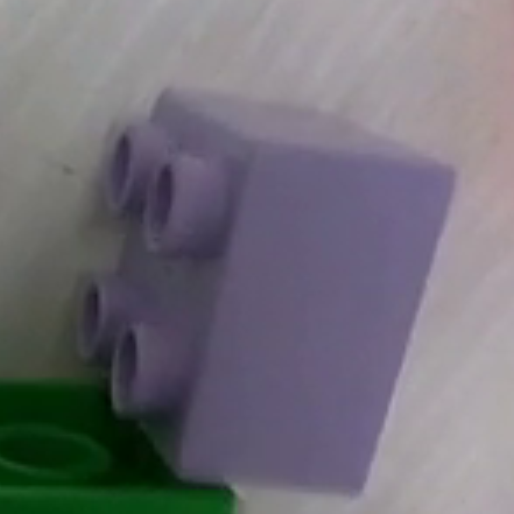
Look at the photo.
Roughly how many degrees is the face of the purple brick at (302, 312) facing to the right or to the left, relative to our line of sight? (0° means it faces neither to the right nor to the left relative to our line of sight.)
20 degrees right
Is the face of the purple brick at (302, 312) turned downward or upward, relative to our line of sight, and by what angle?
17 degrees down
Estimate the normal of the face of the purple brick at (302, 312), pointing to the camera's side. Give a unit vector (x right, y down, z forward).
[0.30, 0.24, -0.92]
